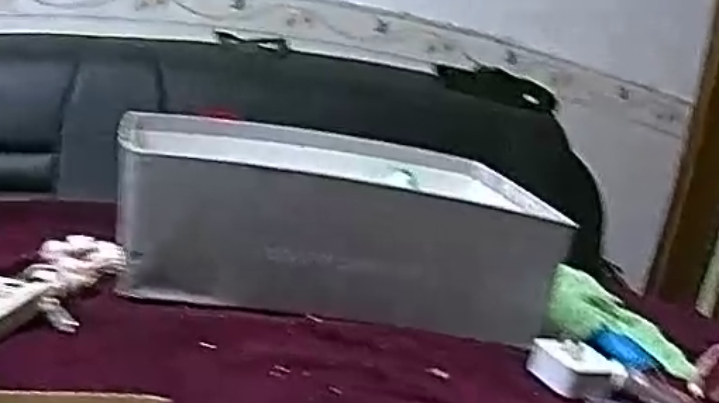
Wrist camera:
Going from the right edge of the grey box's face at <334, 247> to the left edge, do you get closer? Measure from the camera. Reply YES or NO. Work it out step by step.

Normal (right, down, forward): x=0.22, y=0.26, z=-0.94
Result: YES

